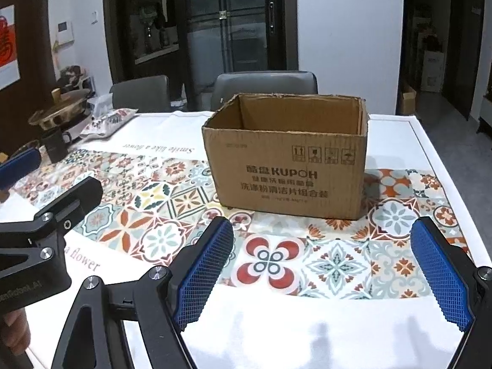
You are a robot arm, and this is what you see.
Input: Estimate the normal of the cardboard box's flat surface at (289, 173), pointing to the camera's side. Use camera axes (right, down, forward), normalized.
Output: x=-0.35, y=0.63, z=-0.70
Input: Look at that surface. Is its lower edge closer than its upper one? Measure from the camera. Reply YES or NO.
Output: NO
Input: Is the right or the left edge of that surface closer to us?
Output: Right
